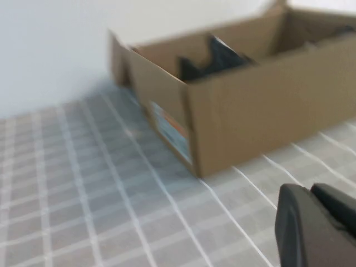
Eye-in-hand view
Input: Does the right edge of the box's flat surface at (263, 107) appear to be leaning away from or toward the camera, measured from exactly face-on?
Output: Away
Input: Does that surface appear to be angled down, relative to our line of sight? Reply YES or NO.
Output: YES
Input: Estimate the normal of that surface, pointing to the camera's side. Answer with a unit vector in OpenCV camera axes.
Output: [0.40, 0.40, -0.82]
